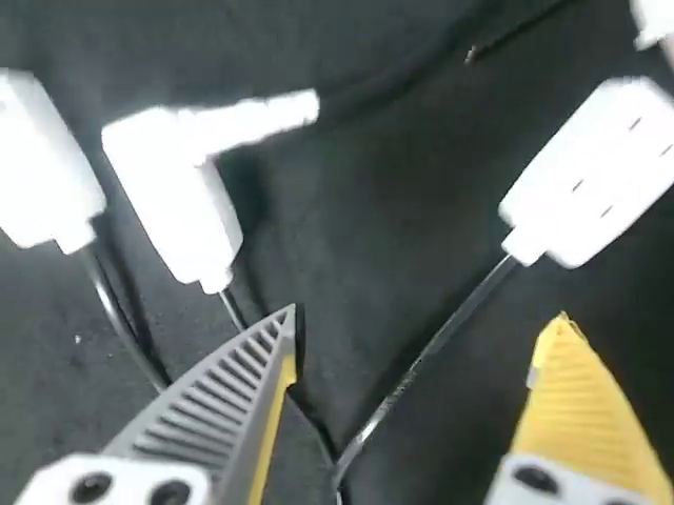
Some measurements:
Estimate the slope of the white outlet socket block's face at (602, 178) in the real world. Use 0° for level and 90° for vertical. 6 deg.
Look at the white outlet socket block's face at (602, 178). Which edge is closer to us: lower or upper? The upper edge.
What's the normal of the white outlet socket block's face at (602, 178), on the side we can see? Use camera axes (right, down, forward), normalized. [-0.11, 0.34, -0.93]
